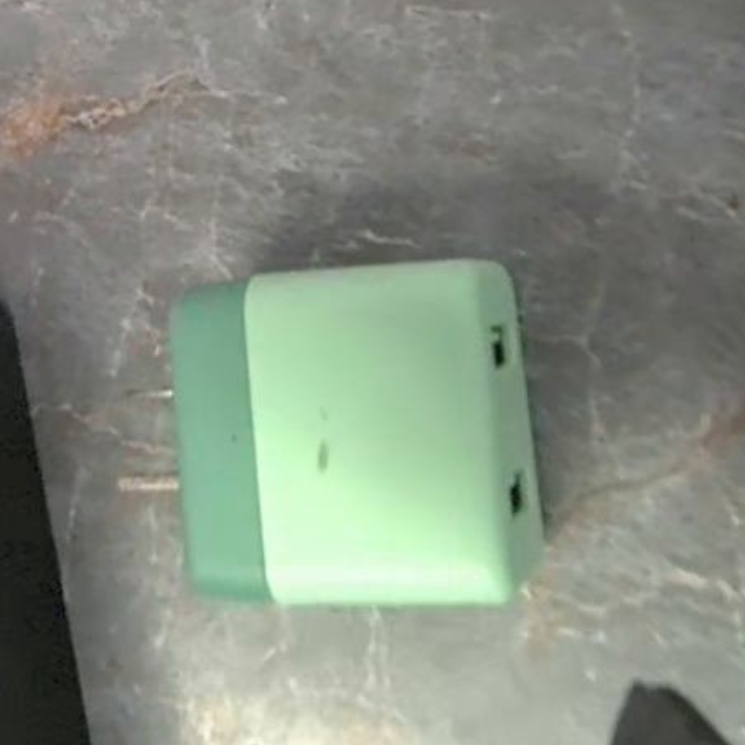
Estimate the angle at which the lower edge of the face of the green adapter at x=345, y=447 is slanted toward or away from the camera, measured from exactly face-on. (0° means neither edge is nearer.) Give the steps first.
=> Normal (right, down, forward): (-0.30, 0.06, -0.95)
Result: 7 deg away from the camera
